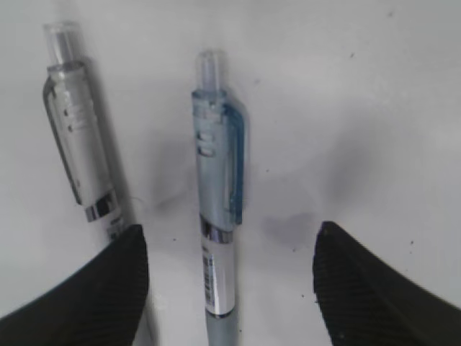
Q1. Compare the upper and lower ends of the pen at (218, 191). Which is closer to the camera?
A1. The upper end.

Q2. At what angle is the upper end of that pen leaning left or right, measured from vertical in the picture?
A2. 2 degrees left.

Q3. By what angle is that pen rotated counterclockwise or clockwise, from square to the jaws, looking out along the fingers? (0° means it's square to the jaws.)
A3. 1 degree counterclockwise.

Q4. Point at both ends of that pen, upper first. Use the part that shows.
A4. (214, 50) and (222, 345)

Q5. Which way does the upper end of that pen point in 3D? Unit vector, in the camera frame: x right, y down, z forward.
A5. [-0.01, -0.92, -0.39]

